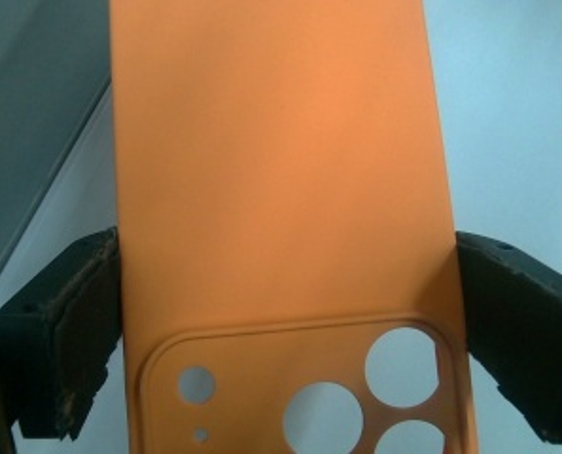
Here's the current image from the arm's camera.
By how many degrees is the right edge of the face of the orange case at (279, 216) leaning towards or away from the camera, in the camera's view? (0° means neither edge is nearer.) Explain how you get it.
Normal (right, down, forward): [0.06, -0.11, -0.99]
Result: Away by 3°
